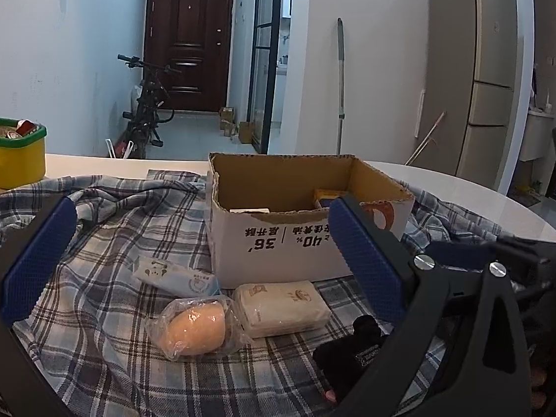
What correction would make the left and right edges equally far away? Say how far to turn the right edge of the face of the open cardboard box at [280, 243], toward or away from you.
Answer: turn it 20 deg toward me
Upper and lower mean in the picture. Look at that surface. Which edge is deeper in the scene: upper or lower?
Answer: the lower edge
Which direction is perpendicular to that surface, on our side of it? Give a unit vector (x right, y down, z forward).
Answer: x=0.28, y=0.48, z=-0.83
